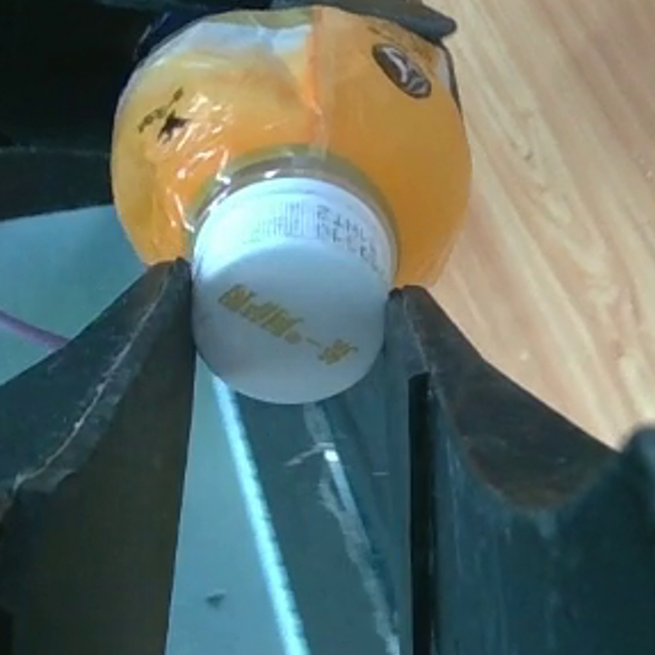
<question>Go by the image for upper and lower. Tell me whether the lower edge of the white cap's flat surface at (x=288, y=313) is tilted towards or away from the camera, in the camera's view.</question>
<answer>away from the camera</answer>
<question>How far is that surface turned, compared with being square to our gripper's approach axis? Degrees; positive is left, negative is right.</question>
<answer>-1</answer>
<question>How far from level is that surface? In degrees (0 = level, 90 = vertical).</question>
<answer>63°</answer>
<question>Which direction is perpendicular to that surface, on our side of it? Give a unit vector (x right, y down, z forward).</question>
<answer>[0.01, 0.58, -0.81]</answer>
